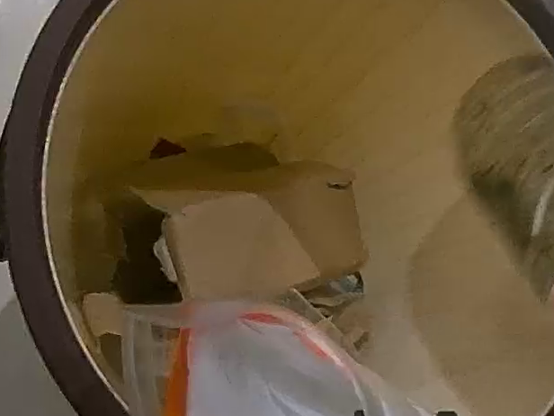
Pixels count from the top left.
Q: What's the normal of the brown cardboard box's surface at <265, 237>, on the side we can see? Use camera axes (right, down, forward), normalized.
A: x=0.66, y=-0.20, z=-0.73
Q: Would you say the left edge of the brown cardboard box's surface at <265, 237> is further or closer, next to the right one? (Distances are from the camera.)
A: Closer
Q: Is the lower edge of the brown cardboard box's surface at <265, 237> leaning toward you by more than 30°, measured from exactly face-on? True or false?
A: False
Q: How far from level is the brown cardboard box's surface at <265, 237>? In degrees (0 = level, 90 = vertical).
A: 25°
